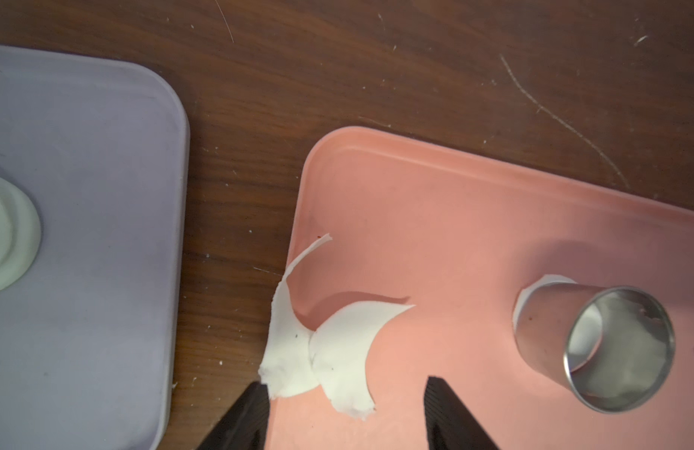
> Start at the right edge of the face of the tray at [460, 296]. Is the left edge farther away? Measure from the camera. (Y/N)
N
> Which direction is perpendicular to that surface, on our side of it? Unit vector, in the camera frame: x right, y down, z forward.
[0.16, -0.10, -0.98]
